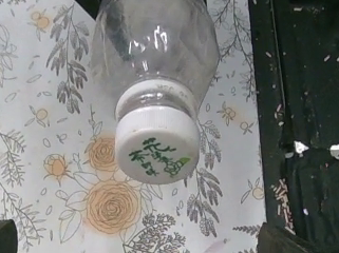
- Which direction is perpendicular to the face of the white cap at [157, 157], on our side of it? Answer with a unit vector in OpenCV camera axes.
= [0.00, 0.64, -0.77]
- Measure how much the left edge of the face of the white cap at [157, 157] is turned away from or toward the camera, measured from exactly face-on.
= Away from the camera by 2 deg
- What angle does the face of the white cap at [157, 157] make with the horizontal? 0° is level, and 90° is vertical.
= 65 deg
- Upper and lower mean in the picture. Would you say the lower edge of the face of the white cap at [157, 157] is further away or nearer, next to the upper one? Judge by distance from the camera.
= Further away
